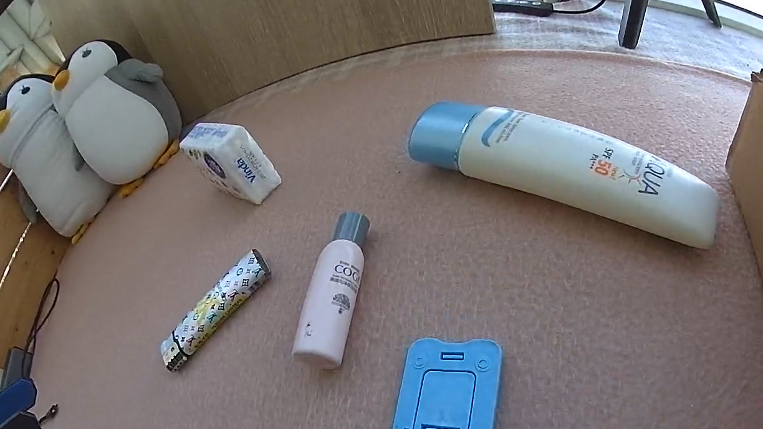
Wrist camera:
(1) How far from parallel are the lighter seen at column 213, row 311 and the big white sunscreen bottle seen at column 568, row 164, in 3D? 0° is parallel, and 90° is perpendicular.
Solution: 67°
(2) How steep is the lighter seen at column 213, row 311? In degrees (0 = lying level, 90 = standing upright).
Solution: 0°
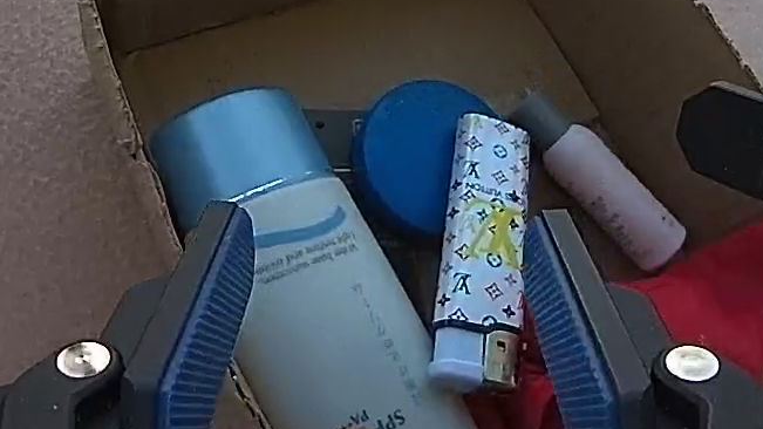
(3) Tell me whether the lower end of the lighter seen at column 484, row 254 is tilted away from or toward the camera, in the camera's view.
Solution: toward
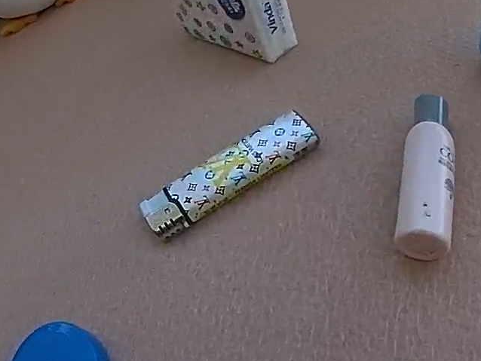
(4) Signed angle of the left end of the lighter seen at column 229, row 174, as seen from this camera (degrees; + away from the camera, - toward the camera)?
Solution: -4
